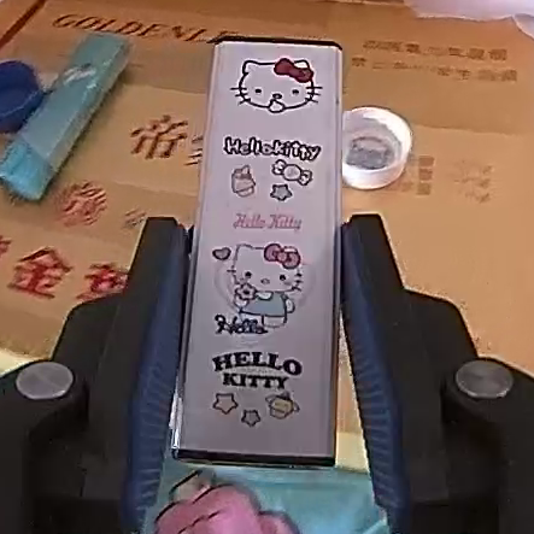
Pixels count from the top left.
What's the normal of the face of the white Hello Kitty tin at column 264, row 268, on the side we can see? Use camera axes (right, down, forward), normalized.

x=0.04, y=-0.31, z=-0.95

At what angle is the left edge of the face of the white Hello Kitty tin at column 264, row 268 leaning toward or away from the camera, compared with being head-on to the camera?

toward the camera by 2°

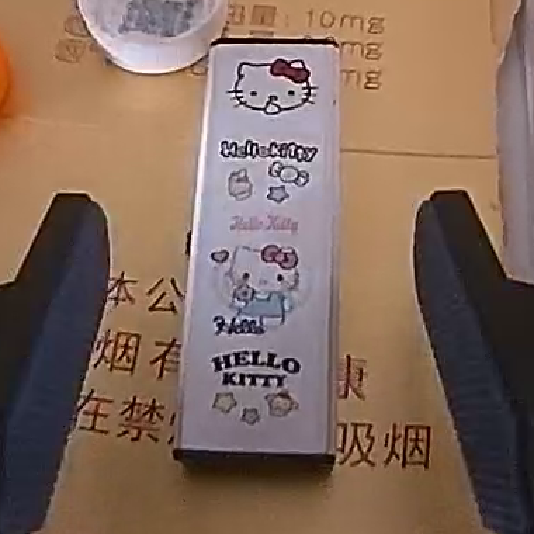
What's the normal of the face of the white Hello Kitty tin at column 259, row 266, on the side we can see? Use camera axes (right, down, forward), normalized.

x=-0.06, y=-0.35, z=-0.93

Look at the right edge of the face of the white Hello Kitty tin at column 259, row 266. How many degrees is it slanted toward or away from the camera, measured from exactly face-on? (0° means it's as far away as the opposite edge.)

toward the camera by 4°

